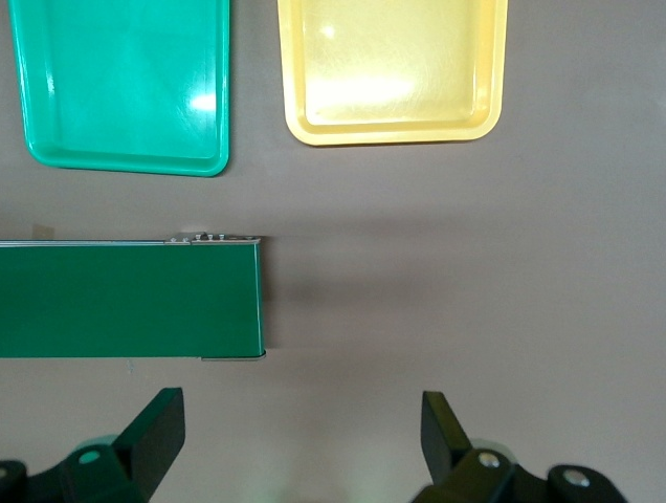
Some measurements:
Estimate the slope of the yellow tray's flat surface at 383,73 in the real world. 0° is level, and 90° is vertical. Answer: 1 degree
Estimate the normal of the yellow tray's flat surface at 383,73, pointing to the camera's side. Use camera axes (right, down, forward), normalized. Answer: x=0.01, y=0.25, z=-0.97
